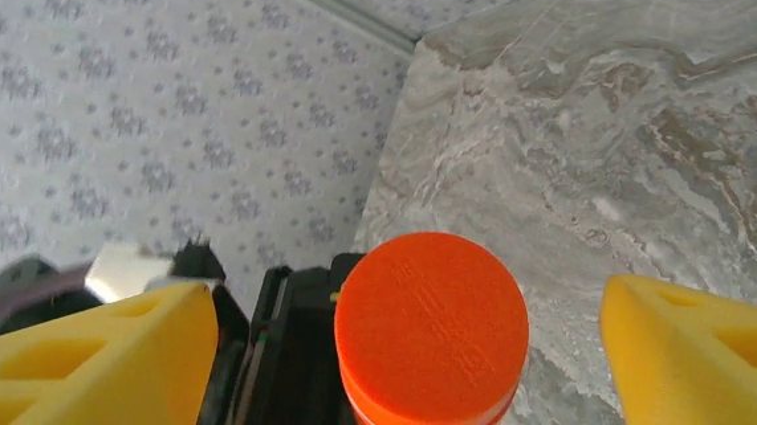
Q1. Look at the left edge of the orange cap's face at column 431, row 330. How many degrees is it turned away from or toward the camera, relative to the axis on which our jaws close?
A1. 1° away from the camera.

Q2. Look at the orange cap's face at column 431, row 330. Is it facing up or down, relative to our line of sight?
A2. Up.

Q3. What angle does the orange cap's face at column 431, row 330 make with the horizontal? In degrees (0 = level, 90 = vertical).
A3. 53°.

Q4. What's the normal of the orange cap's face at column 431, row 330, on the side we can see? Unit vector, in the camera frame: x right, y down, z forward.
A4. x=-0.07, y=-0.41, z=-0.91

